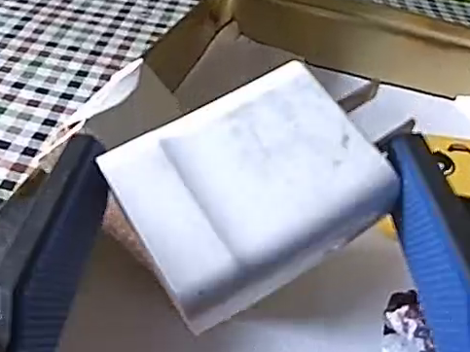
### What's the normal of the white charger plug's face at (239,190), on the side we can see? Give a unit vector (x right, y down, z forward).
x=0.01, y=-0.43, z=-0.90

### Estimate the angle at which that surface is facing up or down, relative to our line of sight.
Up by 24°

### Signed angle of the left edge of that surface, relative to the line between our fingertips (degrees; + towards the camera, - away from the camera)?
0

